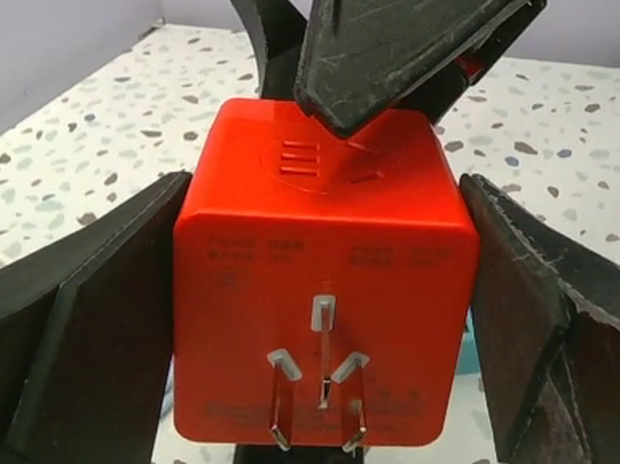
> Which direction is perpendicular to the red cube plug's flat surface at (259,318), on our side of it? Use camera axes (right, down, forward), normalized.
[-0.04, 0.48, -0.88]
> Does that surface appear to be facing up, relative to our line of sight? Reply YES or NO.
NO
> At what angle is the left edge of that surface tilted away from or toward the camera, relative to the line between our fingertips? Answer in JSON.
{"direction": "toward", "degrees": 1}
